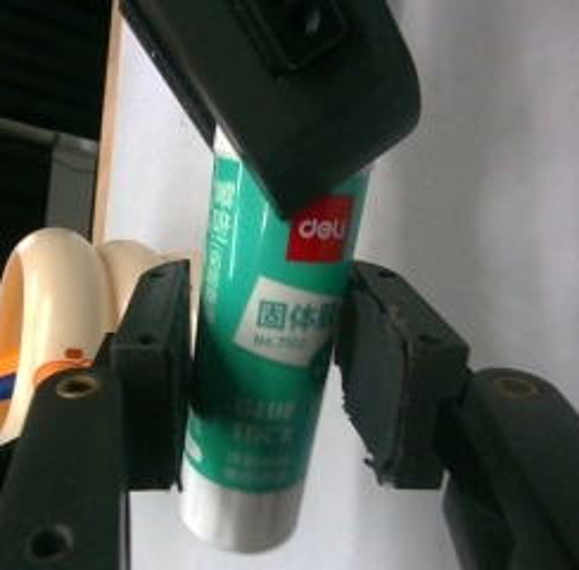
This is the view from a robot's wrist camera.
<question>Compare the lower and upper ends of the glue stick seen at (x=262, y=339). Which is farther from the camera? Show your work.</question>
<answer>Ends: lower (x=229, y=548); upper (x=292, y=142)
Axis, upper to lower (right, down, forward): [-0.15, 0.94, 0.32]
Result: The lower end</answer>
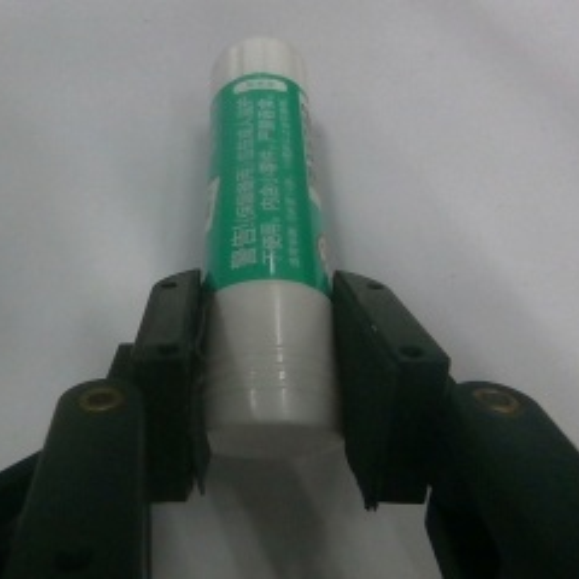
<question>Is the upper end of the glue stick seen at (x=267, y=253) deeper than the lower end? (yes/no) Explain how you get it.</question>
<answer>Ends: upper (x=259, y=39); lower (x=274, y=457)
Axis, lower to upper (right, down, forward): [-0.05, -0.88, 0.48]
Result: Yes</answer>
